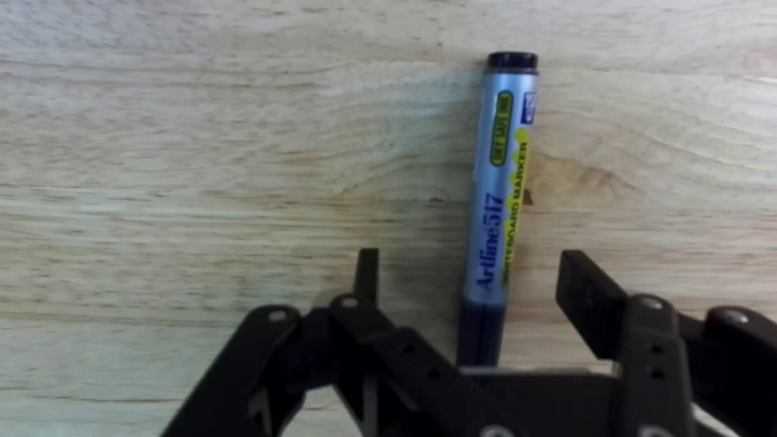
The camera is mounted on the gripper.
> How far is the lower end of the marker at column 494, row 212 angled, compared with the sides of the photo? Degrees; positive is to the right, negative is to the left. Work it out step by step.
Ends: lower column 475, row 368; upper column 514, row 52
Result: -7
